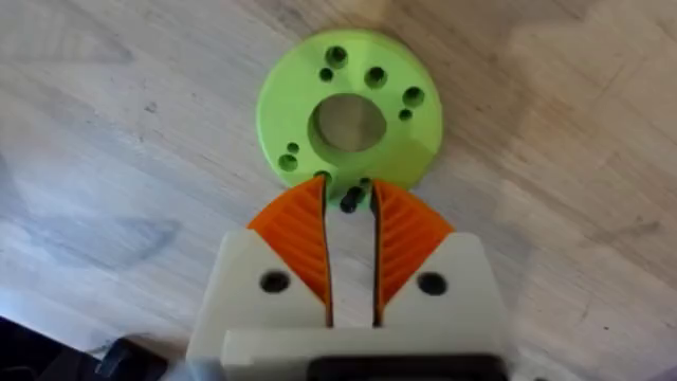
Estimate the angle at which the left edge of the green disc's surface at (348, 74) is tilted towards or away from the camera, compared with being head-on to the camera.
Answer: Away from the camera by 3°.
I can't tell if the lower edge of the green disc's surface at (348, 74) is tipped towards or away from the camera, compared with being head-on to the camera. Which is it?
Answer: Away from the camera.
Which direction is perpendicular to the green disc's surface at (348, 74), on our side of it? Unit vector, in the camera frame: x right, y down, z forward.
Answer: [-0.07, 0.53, -0.84]
